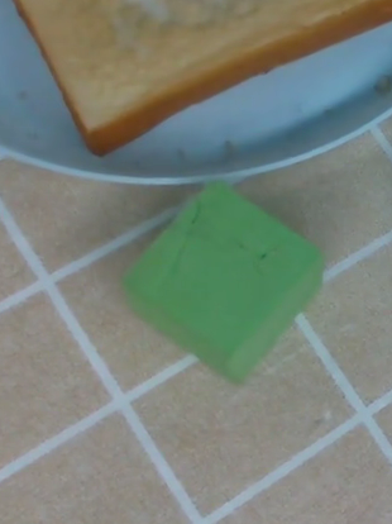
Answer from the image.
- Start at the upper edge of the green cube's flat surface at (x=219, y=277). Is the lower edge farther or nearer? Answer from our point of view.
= Nearer
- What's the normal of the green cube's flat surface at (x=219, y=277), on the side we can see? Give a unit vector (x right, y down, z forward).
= (-0.04, -0.29, -0.96)
